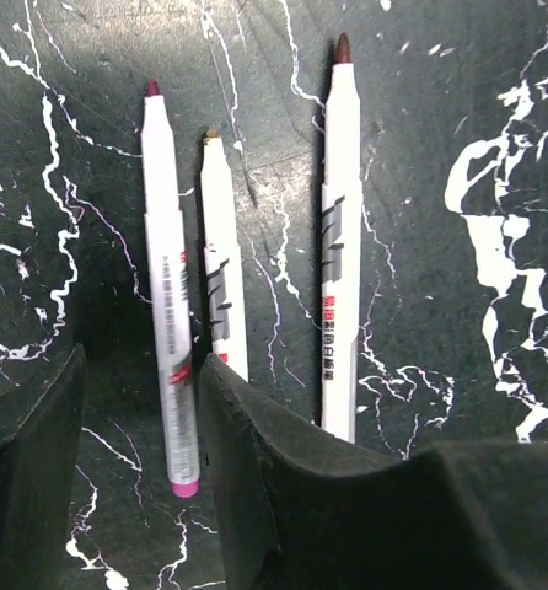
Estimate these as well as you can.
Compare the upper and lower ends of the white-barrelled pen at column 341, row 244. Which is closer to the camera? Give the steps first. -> Ends: upper column 342, row 34; lower column 337, row 440
Axis, lower to upper (right, down, forward): x=-0.04, y=-0.92, z=-0.38
Result: upper
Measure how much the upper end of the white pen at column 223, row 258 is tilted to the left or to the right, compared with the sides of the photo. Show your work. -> Ends: upper column 211, row 131; lower column 233, row 381
Result: 5 deg left
